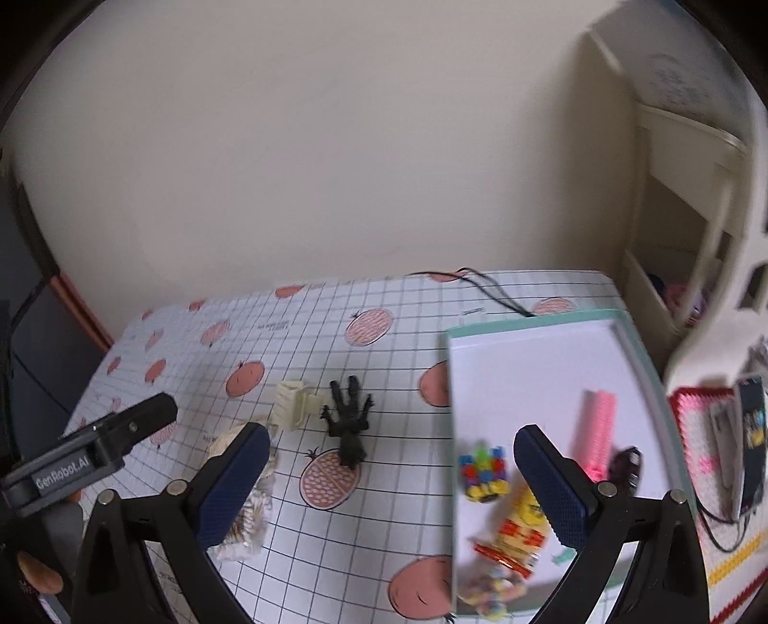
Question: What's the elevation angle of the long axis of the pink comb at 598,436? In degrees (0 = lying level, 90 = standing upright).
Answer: 1°

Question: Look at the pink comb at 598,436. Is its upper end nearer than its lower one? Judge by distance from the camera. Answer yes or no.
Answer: no

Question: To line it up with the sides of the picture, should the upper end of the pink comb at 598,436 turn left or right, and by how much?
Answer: turn it 10° left

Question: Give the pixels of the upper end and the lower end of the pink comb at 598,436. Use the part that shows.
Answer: 605,390 and 588,481

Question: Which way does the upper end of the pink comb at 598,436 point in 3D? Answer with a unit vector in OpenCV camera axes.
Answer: x=0.51, y=-0.64, z=0.57

